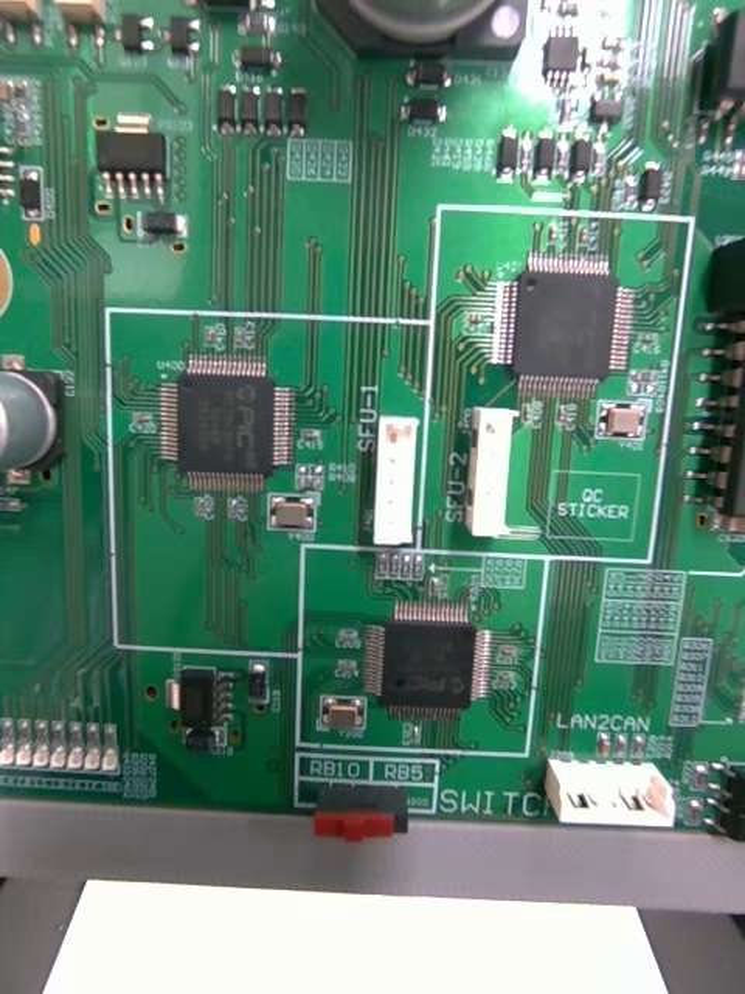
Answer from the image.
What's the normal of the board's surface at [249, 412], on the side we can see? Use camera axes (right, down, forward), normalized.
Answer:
[-0.01, 0.17, -0.99]
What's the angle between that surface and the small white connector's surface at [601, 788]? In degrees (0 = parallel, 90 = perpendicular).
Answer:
61°.
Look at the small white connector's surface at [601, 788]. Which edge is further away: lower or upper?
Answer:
The upper edge.
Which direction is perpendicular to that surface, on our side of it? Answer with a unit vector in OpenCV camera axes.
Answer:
[0.04, -0.78, -0.63]
